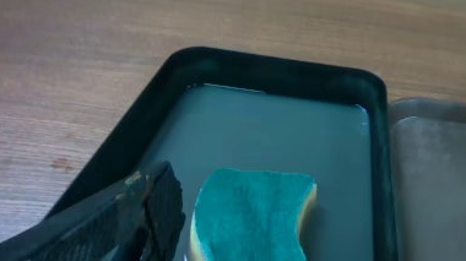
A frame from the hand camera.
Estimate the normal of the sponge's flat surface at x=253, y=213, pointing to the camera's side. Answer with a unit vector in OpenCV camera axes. x=0.00, y=-0.71, z=-0.70
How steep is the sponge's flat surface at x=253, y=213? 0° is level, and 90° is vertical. 2 degrees.
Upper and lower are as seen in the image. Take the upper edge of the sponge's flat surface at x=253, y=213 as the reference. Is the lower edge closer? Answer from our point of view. Yes.
